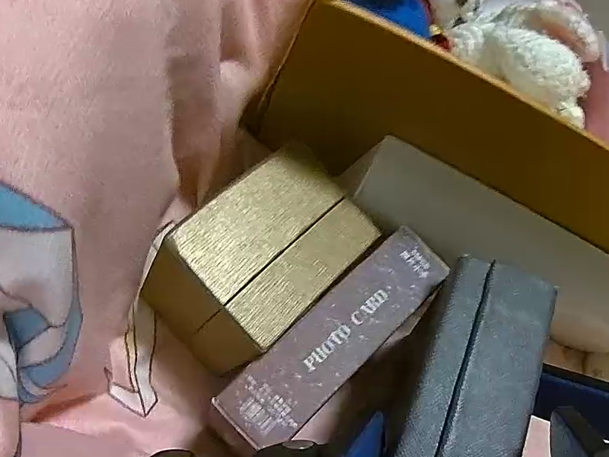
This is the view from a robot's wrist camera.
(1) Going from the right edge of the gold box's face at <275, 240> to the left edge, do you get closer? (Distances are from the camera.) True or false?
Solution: True.
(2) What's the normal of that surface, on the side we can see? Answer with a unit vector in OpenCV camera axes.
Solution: (0.38, -0.36, -0.85)
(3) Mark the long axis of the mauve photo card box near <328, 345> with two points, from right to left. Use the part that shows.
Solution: <430, 248> and <229, 444>
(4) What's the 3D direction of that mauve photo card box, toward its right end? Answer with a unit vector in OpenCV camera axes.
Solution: (0.72, -0.57, 0.40)
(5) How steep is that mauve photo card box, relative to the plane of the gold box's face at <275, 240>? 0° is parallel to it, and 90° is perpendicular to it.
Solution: 8 degrees.
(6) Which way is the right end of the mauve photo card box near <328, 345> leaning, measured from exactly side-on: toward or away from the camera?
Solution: Away.
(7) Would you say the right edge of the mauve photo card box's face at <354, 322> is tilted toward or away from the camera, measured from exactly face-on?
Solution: Away.
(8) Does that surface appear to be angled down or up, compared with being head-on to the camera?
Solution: Up.
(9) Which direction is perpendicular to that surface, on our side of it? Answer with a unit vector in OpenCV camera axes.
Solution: (0.23, -0.39, -0.89)
